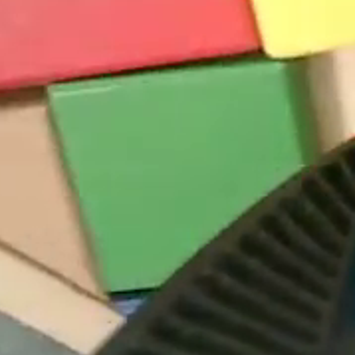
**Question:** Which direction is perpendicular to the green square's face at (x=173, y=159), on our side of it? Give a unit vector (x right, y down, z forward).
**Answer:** (-0.28, 0.51, -0.81)

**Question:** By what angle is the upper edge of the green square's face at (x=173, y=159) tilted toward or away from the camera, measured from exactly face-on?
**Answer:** toward by 31 degrees

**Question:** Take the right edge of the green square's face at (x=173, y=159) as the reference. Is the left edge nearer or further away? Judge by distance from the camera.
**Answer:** further away

